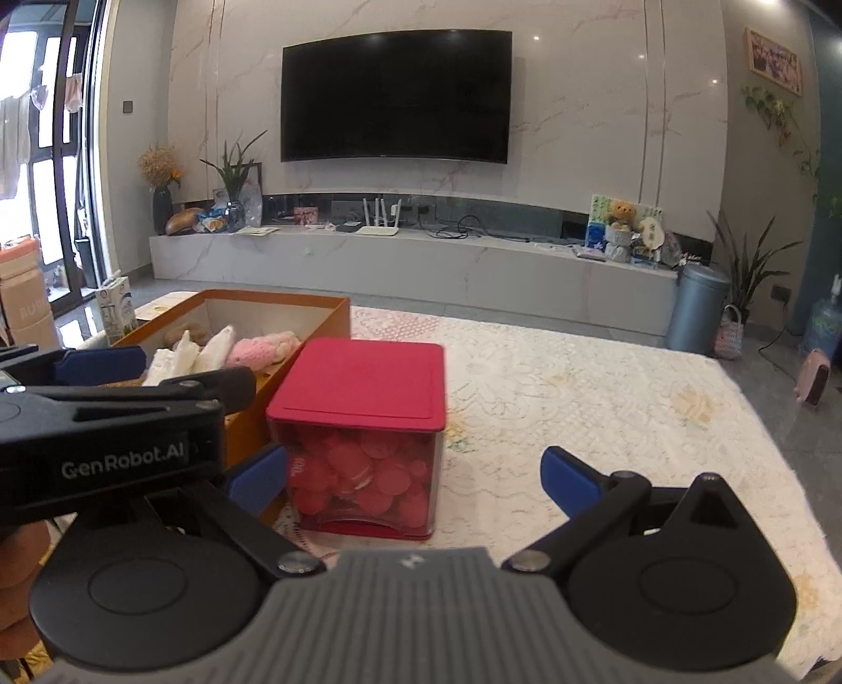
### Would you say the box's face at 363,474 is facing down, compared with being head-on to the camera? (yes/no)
Yes

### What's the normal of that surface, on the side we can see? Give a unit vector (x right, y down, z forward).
x=-0.04, y=0.45, z=-0.89

